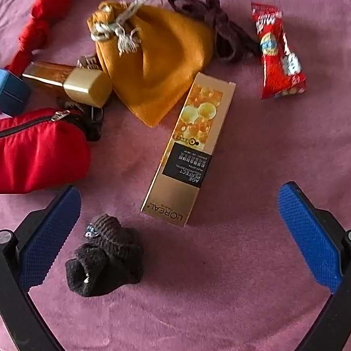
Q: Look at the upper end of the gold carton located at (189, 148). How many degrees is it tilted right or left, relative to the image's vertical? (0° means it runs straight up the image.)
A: 20° right
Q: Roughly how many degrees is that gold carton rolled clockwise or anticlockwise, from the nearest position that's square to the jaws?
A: 23° clockwise
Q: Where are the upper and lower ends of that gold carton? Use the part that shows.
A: (215, 75) and (163, 221)
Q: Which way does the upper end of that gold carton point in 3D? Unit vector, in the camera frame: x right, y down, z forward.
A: x=0.34, y=-0.94, z=0.05
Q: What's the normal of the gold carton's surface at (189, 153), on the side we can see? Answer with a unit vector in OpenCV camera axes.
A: x=-0.10, y=-0.08, z=-0.99
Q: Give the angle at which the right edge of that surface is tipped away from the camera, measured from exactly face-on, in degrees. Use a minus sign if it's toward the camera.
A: -3
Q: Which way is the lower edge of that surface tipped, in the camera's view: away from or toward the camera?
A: Toward the camera
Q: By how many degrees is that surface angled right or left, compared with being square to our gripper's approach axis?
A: 6° left
